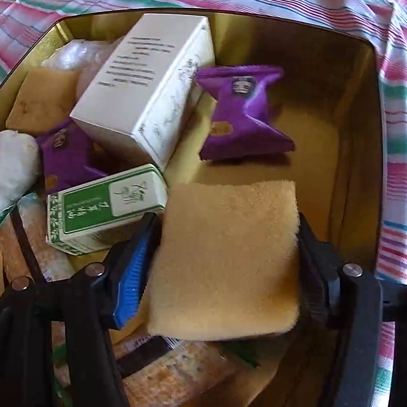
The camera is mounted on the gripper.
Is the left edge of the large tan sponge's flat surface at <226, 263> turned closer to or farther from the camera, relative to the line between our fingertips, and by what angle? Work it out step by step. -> Normal (right, down, forward): (-0.09, -0.48, -0.87)
Line between the fingertips: (1.00, 0.01, -0.07)
Result: farther by 2 degrees
